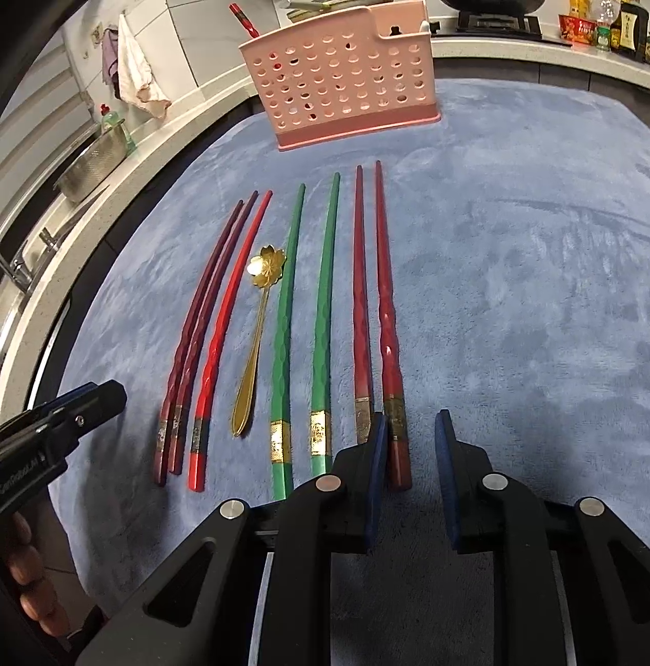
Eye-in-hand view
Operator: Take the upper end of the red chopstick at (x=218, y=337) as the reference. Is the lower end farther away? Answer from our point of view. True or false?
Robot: false
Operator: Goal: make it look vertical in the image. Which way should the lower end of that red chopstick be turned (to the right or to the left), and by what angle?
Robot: turn it right by 14 degrees
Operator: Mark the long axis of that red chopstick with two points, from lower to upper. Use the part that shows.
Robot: (x=195, y=491) and (x=270, y=190)
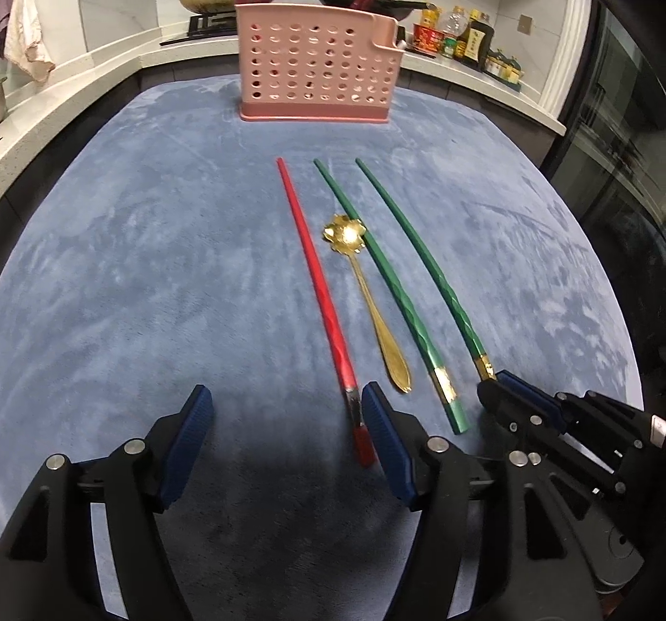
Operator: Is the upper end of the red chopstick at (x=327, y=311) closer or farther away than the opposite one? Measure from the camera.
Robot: farther away
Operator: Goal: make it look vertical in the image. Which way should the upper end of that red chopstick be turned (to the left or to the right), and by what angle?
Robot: turn it right by 16 degrees
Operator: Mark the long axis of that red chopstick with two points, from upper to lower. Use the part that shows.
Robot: (x=278, y=157) and (x=368, y=466)
